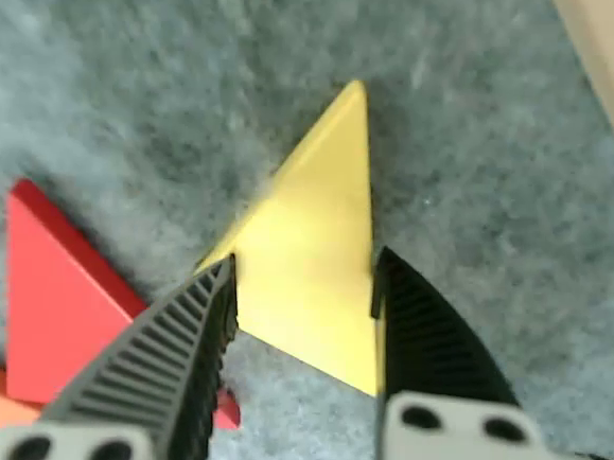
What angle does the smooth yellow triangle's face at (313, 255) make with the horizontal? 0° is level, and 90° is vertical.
4 degrees

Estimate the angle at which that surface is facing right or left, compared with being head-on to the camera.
right by 4 degrees

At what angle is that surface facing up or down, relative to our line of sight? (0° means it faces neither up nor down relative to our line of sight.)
down by 33 degrees

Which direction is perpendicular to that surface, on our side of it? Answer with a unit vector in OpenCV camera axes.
[0.05, 0.49, -0.87]

